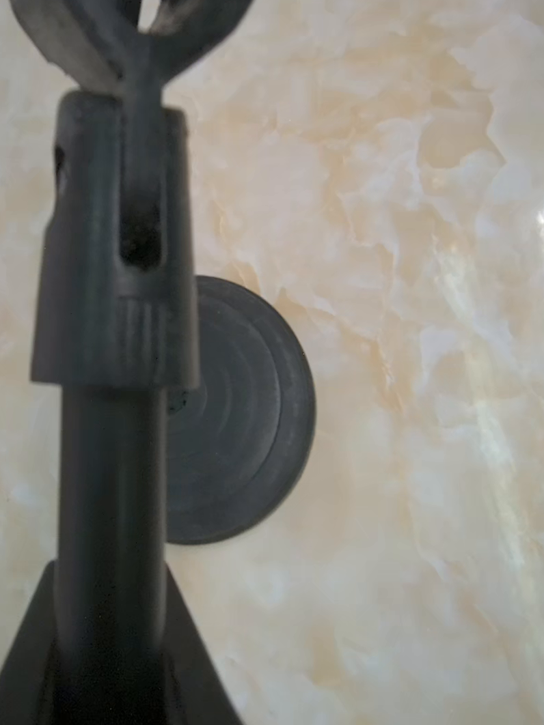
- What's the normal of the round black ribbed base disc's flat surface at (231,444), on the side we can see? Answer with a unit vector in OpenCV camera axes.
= (-0.07, -0.19, -0.98)
